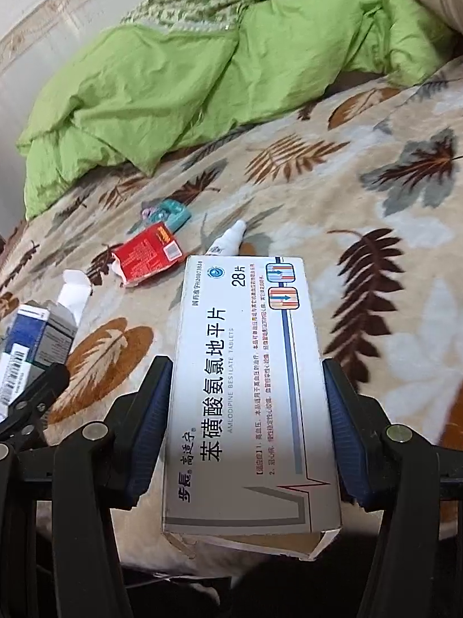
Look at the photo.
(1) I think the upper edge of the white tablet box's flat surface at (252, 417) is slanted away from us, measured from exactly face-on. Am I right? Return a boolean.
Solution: True
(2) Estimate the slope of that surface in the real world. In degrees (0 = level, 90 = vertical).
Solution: 24 degrees.
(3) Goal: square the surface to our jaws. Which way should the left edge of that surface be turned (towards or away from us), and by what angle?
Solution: 0 degrees.
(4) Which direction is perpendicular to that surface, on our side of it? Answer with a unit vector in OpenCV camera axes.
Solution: x=-0.02, y=-0.60, z=-0.80
